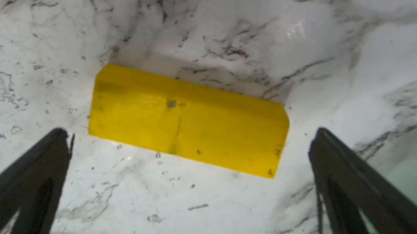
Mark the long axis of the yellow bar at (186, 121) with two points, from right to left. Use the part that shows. (287, 150) and (90, 94)
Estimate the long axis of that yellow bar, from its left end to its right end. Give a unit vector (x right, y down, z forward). (0.96, 0.23, 0.15)
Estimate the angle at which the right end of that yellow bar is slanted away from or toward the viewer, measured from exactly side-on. Away by 5 degrees.
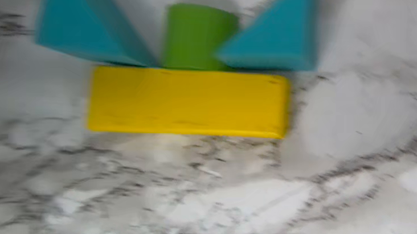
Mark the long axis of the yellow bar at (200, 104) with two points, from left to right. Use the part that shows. (88, 98) and (288, 108)
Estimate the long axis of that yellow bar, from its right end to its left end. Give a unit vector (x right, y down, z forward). (-0.90, -0.04, 0.43)
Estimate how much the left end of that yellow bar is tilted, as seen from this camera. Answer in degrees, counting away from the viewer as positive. 27
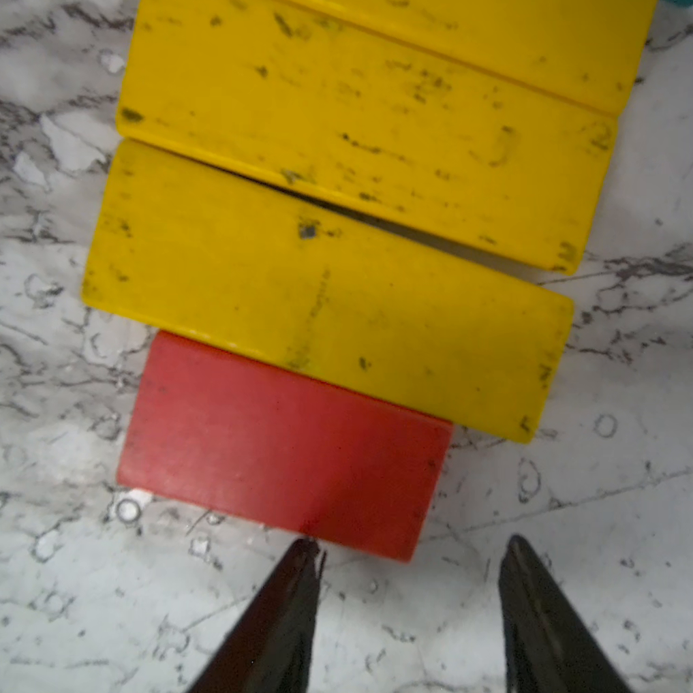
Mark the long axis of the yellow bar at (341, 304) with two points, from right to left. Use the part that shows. (553, 380) and (94, 215)
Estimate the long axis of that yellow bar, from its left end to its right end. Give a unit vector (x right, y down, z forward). (0.95, 0.32, 0.00)
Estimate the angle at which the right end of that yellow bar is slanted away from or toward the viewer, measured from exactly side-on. Toward by 3 degrees.
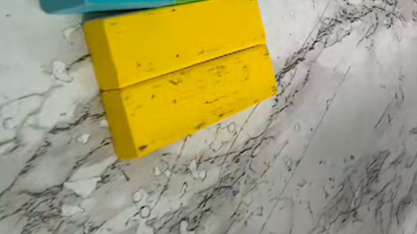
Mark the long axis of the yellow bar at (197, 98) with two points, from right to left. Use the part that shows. (273, 66) and (109, 134)
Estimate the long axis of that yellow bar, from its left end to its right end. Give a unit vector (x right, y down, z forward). (0.72, -0.32, 0.61)
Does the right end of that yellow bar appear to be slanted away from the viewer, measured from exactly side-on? Yes.
